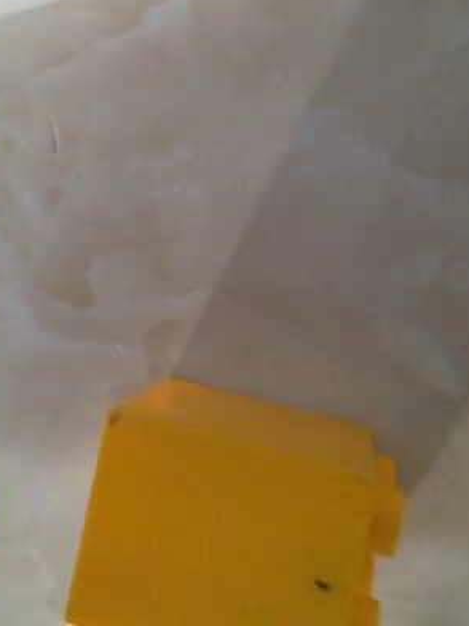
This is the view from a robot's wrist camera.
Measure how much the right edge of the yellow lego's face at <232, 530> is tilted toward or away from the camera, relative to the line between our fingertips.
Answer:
10° toward the camera.
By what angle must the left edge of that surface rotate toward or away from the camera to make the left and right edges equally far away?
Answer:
Turn it 11° toward the camera.
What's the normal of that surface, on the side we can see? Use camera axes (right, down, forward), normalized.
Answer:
x=-0.18, y=0.02, z=-0.98
